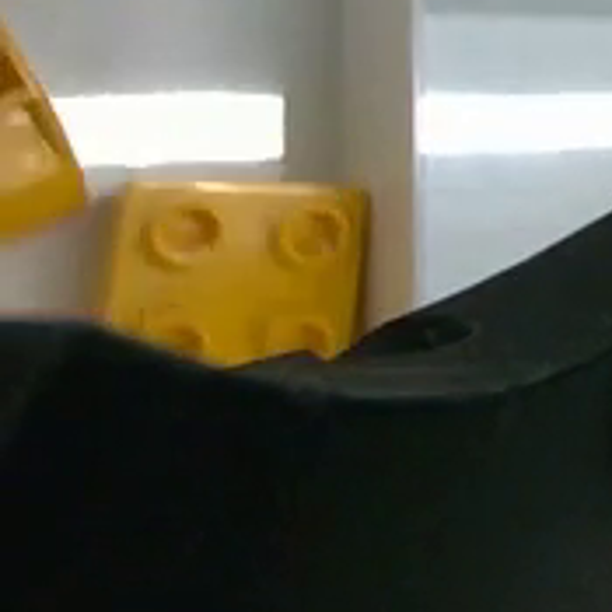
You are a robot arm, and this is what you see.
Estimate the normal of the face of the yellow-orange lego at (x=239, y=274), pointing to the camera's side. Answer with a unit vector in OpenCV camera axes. (0.18, -0.04, -0.98)
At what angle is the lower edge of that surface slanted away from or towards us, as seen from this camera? 3° towards.
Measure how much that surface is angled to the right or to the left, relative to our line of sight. 8° right.
